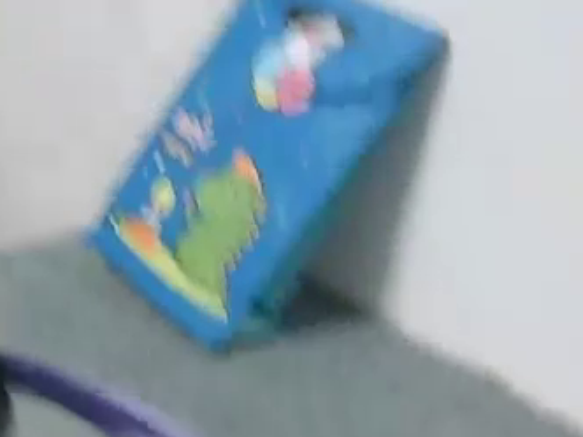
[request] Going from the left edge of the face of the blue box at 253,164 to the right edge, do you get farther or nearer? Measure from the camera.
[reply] nearer
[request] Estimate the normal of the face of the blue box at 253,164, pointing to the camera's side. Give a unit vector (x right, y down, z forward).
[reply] [-0.49, -0.36, -0.79]
